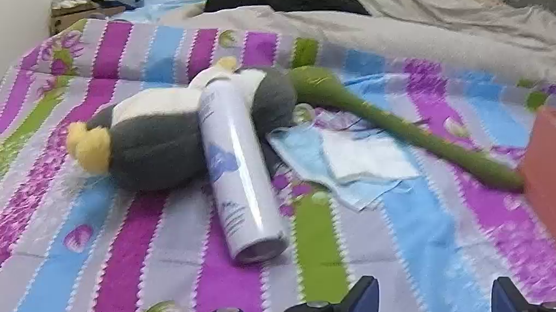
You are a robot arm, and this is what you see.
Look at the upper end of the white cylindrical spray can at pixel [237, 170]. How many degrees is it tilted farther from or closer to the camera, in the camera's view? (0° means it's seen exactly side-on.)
35 deg farther from the camera
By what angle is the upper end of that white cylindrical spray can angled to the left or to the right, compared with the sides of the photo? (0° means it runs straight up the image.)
14 deg to the left
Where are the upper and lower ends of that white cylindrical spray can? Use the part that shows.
[217, 79] and [263, 260]
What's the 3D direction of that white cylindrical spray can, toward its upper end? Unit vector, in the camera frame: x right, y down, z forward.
x=-0.27, y=-0.80, z=0.54
